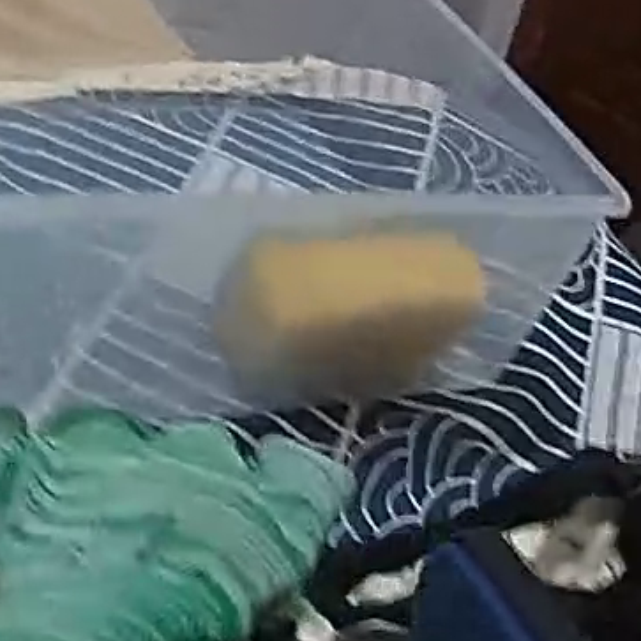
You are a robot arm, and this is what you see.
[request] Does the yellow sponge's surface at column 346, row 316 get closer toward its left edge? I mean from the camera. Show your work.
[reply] Normal (right, down, forward): [0.40, 0.75, -0.53]
Result: yes
